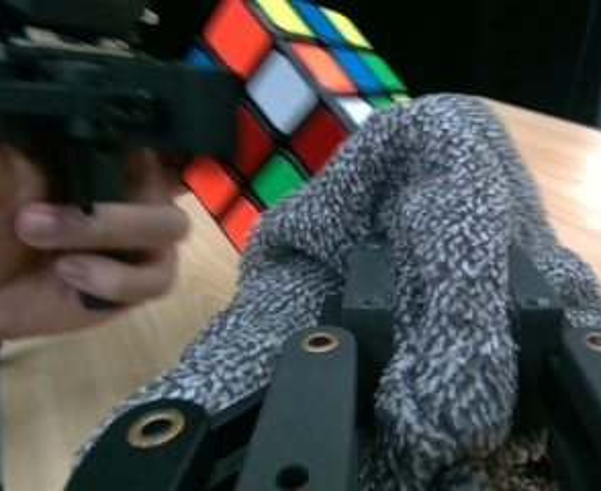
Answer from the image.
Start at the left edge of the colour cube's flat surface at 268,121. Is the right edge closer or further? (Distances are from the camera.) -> Closer.
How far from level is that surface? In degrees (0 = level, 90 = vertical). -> 71°.
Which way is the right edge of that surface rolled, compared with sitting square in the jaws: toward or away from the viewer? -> Toward the viewer.
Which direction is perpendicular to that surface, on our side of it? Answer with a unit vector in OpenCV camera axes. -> [-0.50, 0.28, -0.82]
